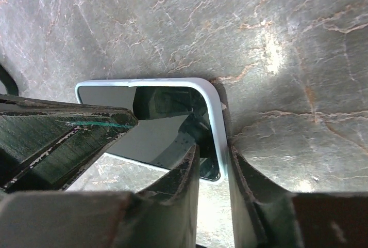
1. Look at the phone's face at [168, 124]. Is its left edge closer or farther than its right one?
farther
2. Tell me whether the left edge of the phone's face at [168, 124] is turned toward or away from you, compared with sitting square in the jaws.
away
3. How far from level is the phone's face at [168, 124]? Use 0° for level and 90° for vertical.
1°
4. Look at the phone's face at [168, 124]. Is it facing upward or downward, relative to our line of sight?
down
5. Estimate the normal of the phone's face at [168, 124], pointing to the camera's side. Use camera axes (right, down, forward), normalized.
(-0.60, 0.42, -0.68)
